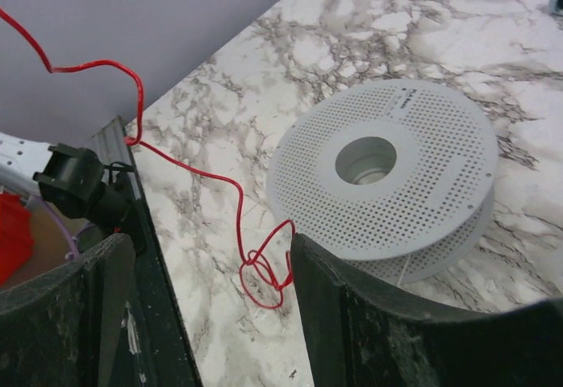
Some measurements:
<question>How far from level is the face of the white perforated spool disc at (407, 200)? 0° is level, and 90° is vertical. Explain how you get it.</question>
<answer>Normal (right, down, forward): [-0.38, -0.50, -0.77]
Up: [-0.38, -0.51, -0.77]
Result: 0 degrees</answer>
